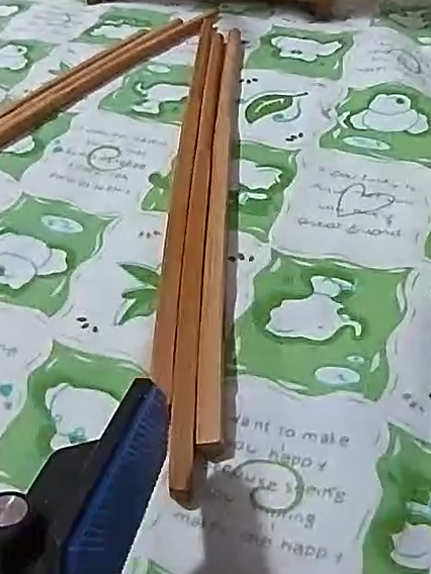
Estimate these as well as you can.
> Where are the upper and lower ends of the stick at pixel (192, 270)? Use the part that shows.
(217, 35) and (181, 505)
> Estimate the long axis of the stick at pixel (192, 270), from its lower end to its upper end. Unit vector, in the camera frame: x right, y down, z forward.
(0.03, -0.77, 0.64)
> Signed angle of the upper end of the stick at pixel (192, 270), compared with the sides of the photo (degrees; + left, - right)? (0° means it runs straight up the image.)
-4
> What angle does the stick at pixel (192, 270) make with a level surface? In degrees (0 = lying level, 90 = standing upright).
0 deg
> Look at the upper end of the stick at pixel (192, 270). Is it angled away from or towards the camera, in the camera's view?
Away
